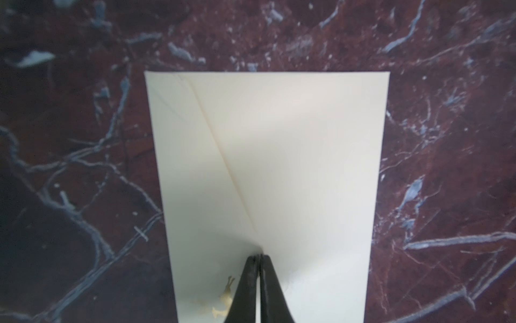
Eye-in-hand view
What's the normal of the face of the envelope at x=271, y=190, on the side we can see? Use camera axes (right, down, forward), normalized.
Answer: x=0.11, y=0.20, z=-0.97
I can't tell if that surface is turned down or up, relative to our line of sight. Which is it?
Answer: Down.
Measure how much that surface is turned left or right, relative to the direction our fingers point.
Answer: Right by 7 degrees.
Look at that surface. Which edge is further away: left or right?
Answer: Right.
